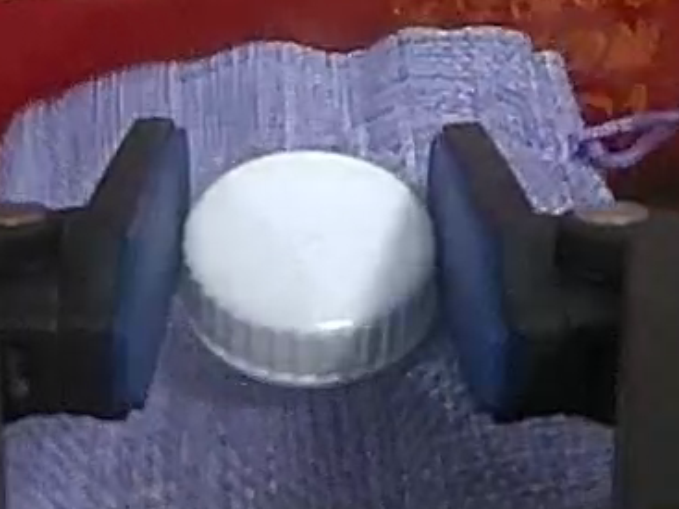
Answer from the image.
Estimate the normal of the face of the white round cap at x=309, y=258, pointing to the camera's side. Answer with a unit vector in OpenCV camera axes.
(0.03, -0.58, -0.81)
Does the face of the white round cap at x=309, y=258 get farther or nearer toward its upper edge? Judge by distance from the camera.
farther
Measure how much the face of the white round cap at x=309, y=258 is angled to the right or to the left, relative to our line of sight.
1 deg to the right
